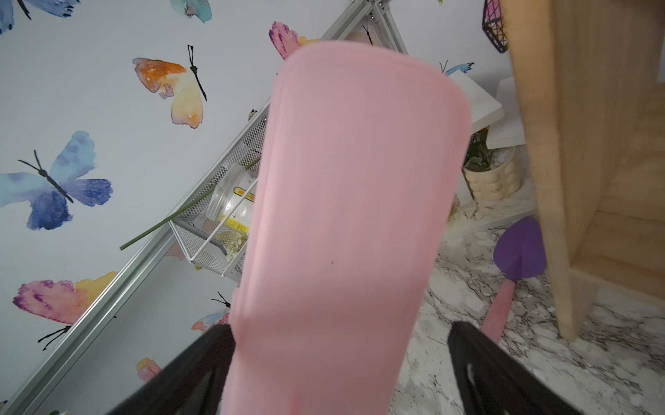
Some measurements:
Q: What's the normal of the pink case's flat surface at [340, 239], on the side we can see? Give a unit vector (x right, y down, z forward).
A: x=0.05, y=0.22, z=-0.97
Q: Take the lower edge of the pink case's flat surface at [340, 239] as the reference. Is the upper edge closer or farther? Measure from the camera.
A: Closer
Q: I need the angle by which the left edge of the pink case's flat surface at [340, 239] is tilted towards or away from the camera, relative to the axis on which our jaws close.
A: Towards by 4°
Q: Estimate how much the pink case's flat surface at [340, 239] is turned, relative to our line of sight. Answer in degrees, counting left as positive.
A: -5
